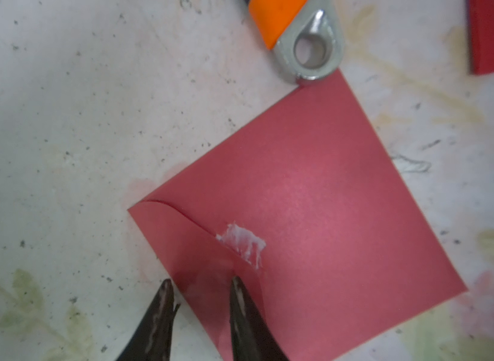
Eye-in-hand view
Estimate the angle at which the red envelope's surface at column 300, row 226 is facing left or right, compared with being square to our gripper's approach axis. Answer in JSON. {"direction": "left", "degrees": 5}
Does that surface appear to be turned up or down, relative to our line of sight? down
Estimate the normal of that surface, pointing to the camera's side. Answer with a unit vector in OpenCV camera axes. [0.14, 0.12, -0.98]
